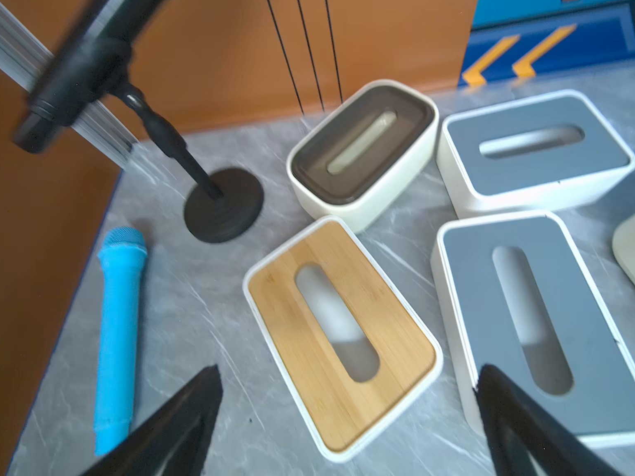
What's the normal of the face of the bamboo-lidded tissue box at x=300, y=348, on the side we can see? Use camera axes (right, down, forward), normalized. x=-0.21, y=-0.44, z=-0.88
